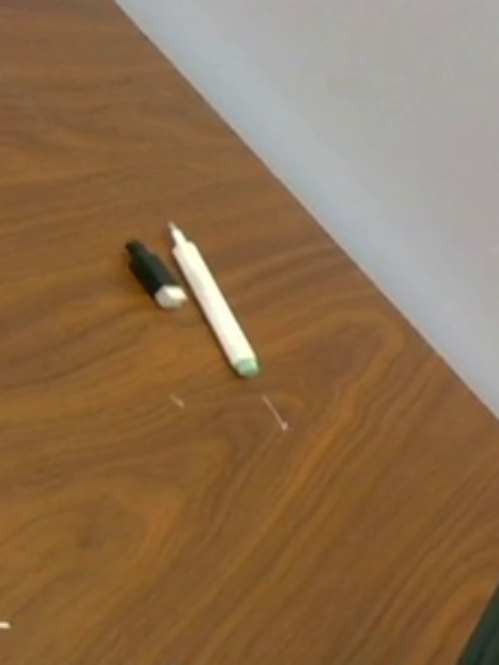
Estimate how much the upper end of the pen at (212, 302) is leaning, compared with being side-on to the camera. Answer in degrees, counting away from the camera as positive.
35

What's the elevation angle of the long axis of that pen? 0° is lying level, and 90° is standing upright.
1°

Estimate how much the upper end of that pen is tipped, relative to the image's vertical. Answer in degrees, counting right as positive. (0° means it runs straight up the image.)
-28

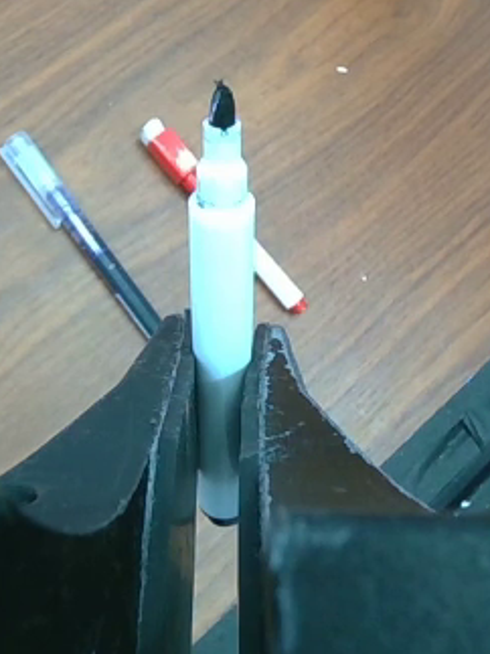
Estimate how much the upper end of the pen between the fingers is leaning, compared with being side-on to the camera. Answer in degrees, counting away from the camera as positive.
-37

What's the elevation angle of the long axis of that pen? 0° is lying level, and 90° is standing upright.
44°

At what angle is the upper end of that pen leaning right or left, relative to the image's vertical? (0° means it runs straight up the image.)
Right by 1°

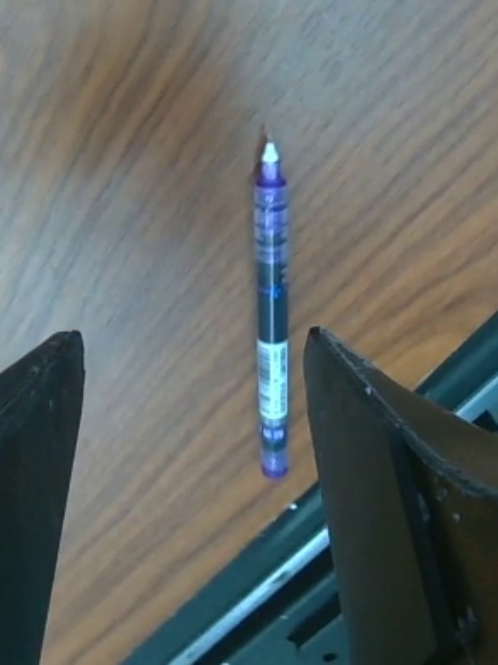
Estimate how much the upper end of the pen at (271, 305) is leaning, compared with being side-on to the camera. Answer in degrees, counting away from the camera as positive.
-32

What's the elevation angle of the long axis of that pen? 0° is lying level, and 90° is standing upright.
1°

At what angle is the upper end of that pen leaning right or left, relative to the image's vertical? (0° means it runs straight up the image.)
0°

